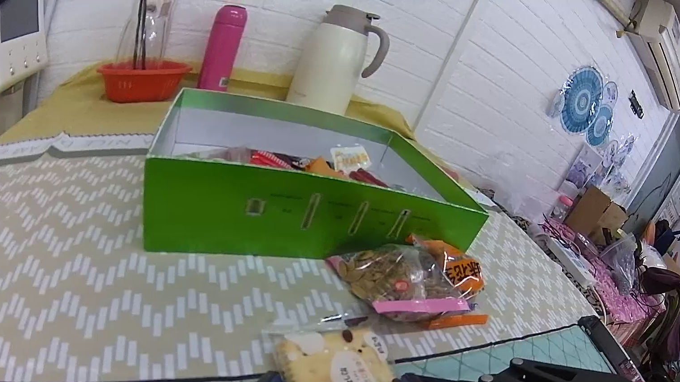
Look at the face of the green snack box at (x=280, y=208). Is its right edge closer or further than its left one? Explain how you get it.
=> Normal (right, down, forward): [0.29, 0.51, -0.81]
Result: further
